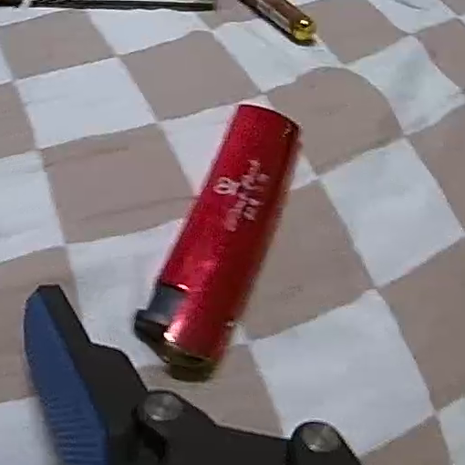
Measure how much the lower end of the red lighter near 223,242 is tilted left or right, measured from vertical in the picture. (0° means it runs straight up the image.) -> 22° left
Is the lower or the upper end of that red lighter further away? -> upper
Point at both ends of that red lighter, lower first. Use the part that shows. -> 163,370 and 270,109
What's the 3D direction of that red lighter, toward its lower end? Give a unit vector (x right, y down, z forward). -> [-0.32, 0.78, -0.55]
